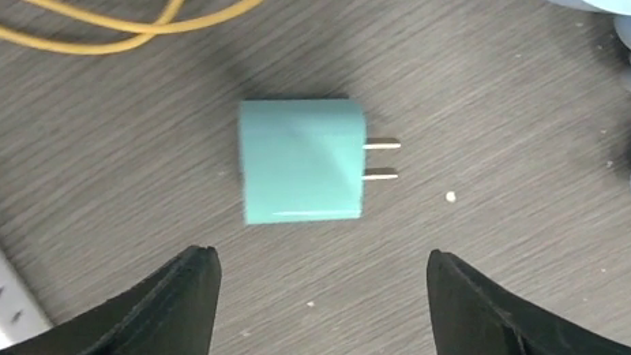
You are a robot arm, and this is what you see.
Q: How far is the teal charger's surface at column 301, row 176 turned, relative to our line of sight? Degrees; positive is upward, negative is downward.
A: -27
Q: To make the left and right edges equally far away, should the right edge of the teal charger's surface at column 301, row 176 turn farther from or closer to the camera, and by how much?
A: Turn it 6 degrees closer to the camera.
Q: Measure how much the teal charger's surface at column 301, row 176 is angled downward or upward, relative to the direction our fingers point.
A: 21 degrees up.
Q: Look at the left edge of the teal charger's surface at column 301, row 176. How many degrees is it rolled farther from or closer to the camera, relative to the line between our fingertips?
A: 8 degrees closer.
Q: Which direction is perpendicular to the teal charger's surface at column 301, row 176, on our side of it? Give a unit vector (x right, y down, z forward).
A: [0.12, 0.46, -0.88]
